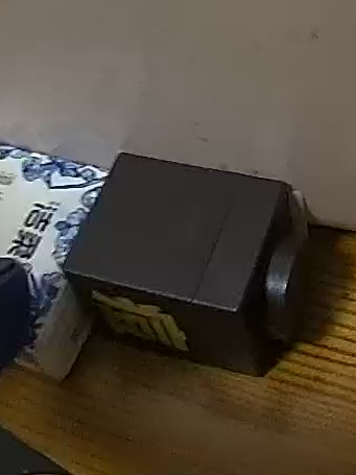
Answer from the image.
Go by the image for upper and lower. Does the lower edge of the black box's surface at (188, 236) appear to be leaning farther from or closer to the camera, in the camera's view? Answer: Closer to the camera.
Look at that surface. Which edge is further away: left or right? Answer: The left edge.
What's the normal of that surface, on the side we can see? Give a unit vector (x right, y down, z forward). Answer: x=-0.23, y=-0.53, z=-0.82
